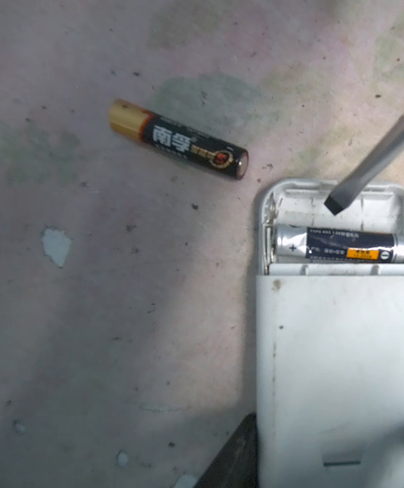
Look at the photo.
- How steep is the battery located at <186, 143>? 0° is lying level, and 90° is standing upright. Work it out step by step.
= Ends: left <108, 112>; right <246, 168>
Axis, right to left (right, down, forward): (-0.87, -0.33, 0.36)
Up: (-0.39, -0.06, -0.92)
Result: 2°
